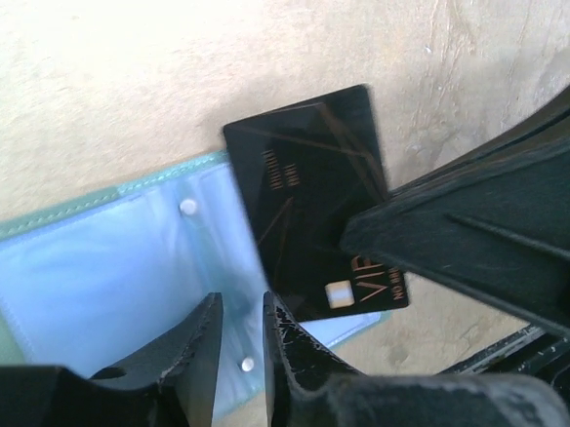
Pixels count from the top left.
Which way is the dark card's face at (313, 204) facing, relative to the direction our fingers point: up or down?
up
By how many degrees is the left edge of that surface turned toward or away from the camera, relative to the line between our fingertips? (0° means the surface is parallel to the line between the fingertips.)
away by 14°
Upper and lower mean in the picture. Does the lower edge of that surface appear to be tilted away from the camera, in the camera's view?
yep
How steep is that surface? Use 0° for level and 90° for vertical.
39°
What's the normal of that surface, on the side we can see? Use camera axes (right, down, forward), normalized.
(-0.17, 0.20, -0.97)
